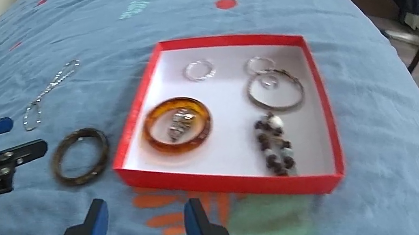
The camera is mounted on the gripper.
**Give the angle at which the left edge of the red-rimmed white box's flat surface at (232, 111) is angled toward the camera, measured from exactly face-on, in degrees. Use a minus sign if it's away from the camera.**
-3

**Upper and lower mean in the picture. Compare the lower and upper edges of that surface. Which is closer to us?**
lower

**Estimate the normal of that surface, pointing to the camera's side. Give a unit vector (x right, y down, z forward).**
x=-0.11, y=-0.65, z=-0.75

